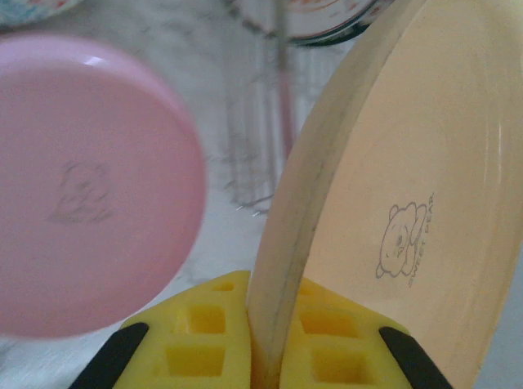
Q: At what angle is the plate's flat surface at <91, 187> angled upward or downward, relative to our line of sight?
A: 3° down.
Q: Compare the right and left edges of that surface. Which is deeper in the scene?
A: Right.
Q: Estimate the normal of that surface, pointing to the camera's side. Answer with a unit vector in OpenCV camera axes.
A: (0.79, 0.05, -0.61)
